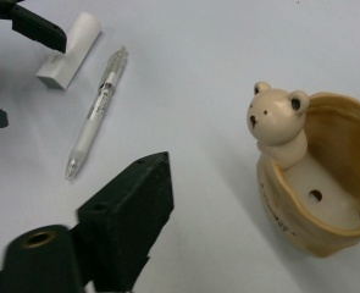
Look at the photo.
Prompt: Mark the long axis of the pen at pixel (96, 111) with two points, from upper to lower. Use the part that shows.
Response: (124, 47) and (68, 179)

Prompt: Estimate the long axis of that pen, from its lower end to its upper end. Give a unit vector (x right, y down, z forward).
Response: x=0.19, y=-0.89, z=0.42

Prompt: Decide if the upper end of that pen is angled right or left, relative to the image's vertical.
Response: right

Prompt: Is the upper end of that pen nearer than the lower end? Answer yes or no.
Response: no

